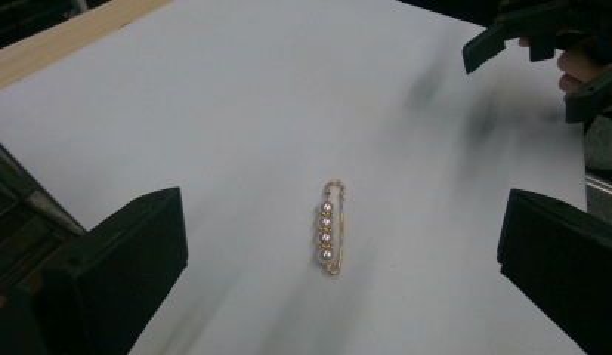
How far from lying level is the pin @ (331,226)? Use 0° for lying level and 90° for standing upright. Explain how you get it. Ends: upper (334,180); lower (328,274)
Axis, lower to upper (right, down, forward): [0.11, -0.78, 0.62]
Up: [0.07, -0.60, -0.80]
Result: 1°
